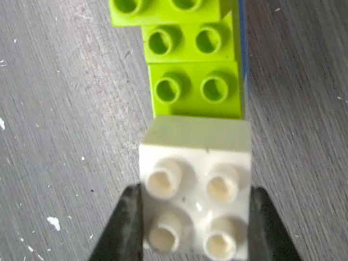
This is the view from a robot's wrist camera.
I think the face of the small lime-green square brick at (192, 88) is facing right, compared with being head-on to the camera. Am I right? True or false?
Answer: false
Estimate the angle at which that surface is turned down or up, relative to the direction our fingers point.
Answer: up by 17°
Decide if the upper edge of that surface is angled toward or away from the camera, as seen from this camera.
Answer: toward
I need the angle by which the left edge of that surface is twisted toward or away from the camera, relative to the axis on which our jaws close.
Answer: away by 6°
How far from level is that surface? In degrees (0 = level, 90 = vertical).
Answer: 6°
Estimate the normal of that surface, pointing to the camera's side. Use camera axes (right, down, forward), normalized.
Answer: (-0.22, 0.45, -0.87)
